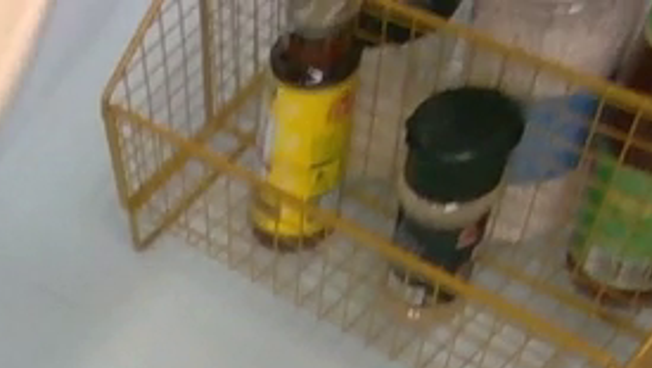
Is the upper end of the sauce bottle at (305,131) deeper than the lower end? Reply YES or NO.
NO

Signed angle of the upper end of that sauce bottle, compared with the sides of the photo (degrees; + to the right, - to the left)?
10

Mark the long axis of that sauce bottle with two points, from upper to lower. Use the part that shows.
(329,1) and (284,250)

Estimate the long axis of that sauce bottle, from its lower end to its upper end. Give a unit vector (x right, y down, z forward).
(0.11, -0.75, -0.65)

